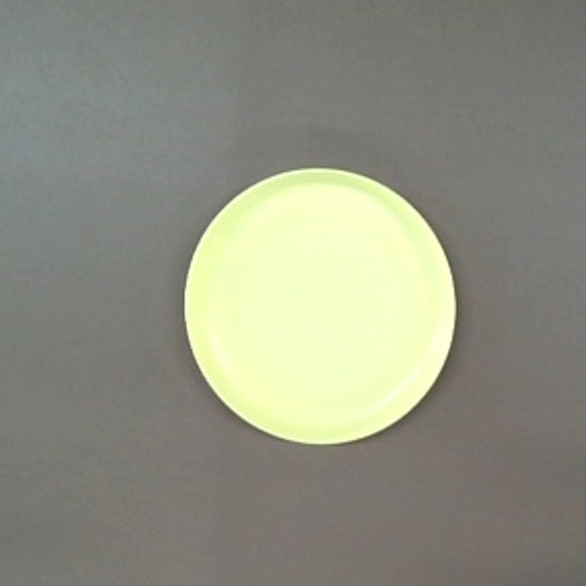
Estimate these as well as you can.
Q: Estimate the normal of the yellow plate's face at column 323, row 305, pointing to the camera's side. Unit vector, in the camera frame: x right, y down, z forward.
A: x=-0.09, y=0.04, z=-1.00
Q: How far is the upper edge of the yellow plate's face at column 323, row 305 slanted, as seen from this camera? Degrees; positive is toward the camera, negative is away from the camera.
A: 3
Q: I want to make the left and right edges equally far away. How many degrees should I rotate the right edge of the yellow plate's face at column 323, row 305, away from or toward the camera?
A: turn it 3° away from the camera
